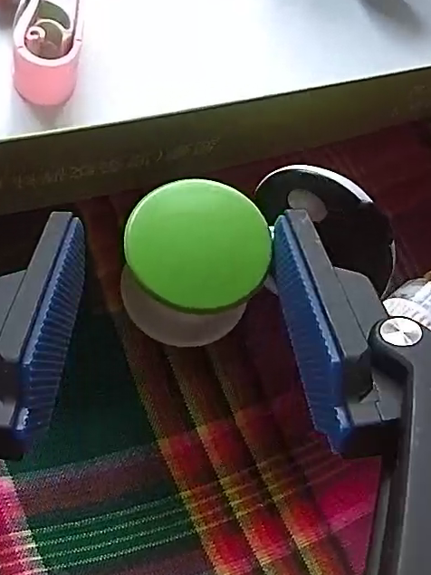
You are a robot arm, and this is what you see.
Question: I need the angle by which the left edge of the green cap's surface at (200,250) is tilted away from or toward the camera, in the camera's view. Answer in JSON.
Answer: {"direction": "toward", "degrees": 8}

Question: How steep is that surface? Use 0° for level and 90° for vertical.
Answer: 7 deg

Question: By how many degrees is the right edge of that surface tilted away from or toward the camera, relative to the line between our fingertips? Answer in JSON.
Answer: {"direction": "away", "degrees": 4}

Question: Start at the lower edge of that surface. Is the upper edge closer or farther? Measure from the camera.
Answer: farther

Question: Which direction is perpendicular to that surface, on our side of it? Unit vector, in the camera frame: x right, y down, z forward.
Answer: [0.15, -0.26, -0.95]

